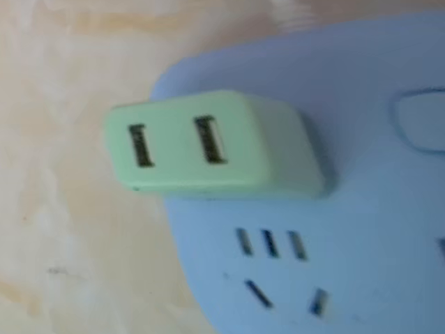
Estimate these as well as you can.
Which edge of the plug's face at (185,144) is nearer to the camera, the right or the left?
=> Right.
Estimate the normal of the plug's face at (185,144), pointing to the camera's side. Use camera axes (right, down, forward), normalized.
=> (-0.36, -0.03, -0.93)
